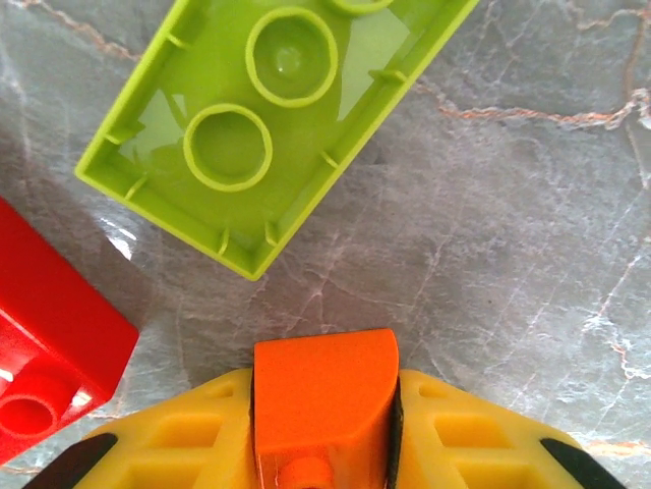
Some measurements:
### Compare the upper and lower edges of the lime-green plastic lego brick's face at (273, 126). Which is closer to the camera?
The upper edge

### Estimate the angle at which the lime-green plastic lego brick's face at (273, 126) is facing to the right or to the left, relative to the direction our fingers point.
To the right by 10 degrees

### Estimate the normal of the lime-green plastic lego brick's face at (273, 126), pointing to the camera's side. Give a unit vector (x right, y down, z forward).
x=0.16, y=0.42, z=-0.89

